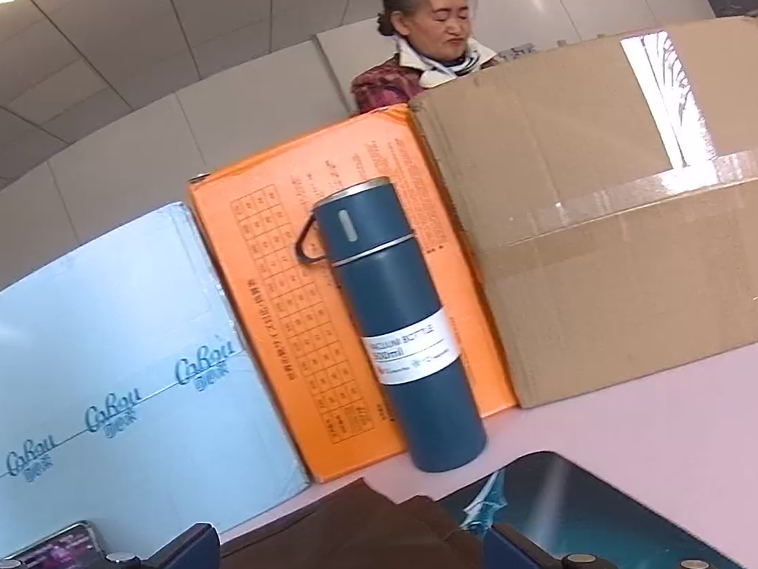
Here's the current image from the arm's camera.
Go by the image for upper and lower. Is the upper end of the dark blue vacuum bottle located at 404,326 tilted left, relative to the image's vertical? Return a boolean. True
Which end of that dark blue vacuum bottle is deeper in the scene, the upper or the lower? Lower
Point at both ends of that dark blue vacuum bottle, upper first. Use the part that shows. 351,186 and 453,468
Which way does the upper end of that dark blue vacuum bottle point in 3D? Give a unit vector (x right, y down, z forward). (-0.34, -0.93, -0.12)
